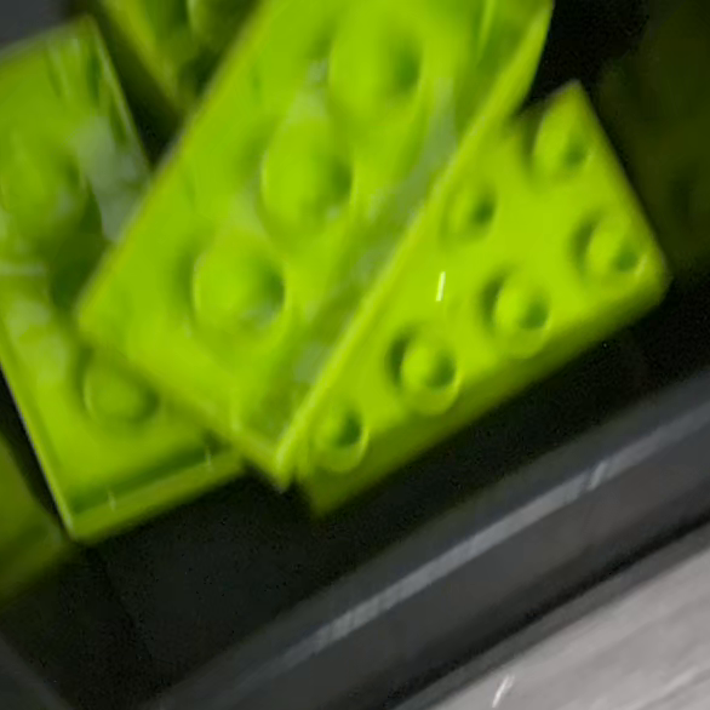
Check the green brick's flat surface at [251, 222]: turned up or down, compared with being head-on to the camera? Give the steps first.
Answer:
Normal (right, down, forward): (0.07, -0.25, -0.97)
Result: Up.
